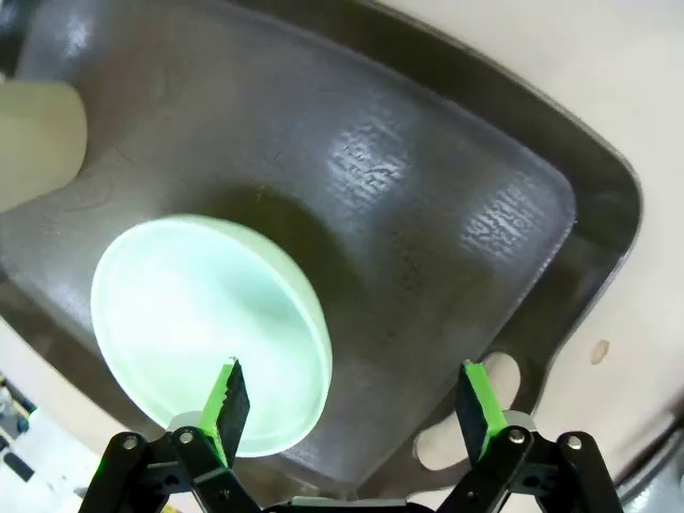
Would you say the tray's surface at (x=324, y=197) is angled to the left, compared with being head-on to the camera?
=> Yep
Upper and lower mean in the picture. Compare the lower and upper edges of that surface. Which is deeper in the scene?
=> The lower edge
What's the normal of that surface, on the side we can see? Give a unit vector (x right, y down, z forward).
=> (-0.19, 0.34, -0.92)
